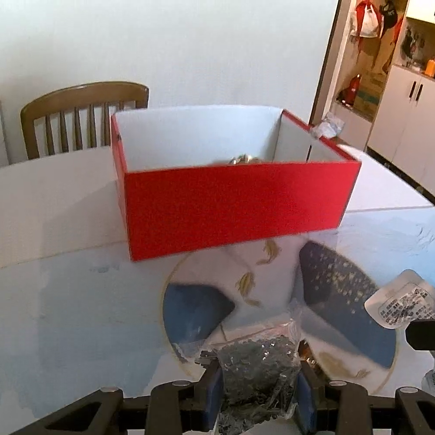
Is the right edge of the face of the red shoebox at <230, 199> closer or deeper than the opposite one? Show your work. Normal (right, down, forward): (0.32, 0.60, -0.73)
Result: Deeper.
